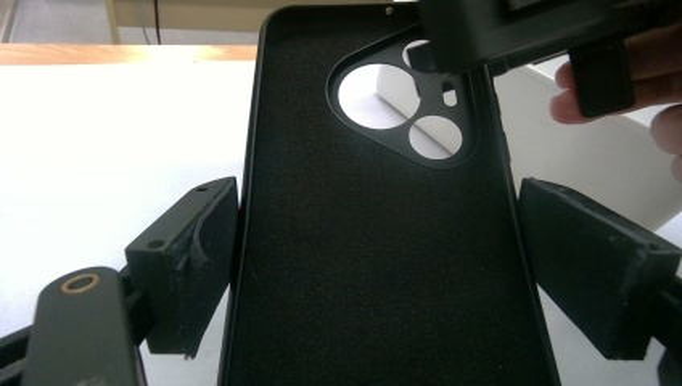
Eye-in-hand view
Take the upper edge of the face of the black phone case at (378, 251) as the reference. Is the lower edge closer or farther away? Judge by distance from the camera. Closer.
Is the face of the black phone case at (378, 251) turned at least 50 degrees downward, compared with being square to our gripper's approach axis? No.
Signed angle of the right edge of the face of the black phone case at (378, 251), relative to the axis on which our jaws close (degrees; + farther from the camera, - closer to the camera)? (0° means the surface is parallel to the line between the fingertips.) -2
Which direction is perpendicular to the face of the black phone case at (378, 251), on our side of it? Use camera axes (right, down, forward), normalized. x=-0.04, y=-0.38, z=-0.92
